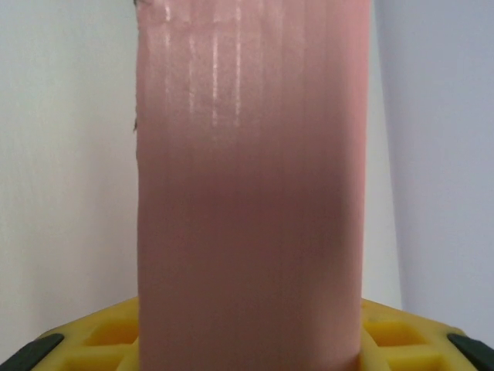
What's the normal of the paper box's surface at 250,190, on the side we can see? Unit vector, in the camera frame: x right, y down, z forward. x=0.02, y=0.05, z=-1.00
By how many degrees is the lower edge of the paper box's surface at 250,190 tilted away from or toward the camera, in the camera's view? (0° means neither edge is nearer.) Away by 4°
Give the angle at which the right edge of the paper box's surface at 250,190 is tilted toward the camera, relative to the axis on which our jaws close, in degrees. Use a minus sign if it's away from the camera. -2
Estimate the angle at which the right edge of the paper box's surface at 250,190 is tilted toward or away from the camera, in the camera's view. Away by 2°
